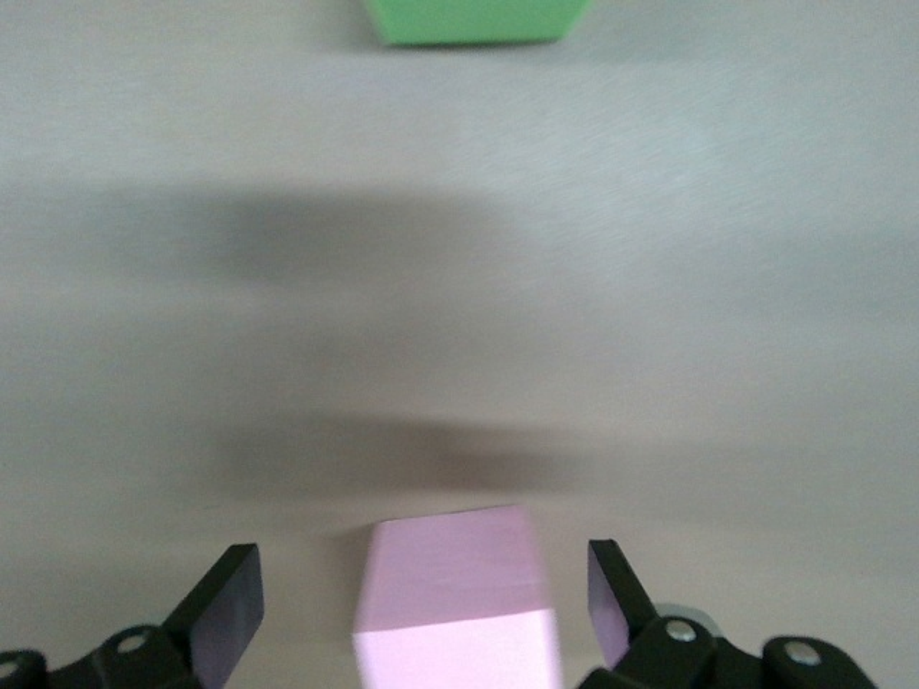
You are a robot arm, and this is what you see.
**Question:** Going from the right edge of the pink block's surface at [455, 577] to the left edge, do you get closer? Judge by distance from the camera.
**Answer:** no

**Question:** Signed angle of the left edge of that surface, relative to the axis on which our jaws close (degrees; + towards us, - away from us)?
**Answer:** -7

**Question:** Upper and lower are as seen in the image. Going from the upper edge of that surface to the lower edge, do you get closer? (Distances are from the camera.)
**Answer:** yes

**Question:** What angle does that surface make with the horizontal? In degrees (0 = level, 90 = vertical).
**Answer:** 83 degrees

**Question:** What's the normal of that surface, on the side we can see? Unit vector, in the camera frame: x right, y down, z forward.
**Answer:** (-0.14, -0.98, -0.13)

